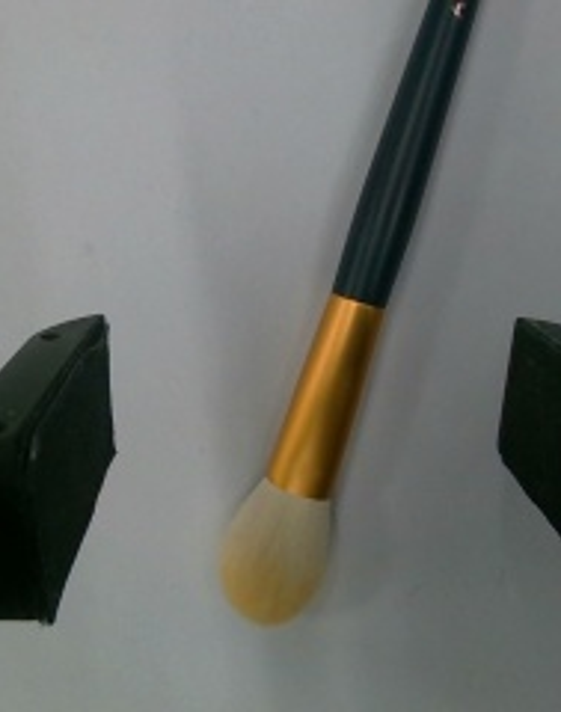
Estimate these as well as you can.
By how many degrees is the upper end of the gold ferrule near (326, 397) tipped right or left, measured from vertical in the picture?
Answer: Right by 20°
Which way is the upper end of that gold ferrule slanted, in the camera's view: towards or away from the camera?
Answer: Towards
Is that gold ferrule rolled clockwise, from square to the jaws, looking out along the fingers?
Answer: Yes
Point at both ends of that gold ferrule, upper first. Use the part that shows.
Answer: (360, 302) and (292, 492)
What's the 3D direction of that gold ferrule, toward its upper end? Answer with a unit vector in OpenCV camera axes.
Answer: x=0.31, y=-0.93, z=-0.18
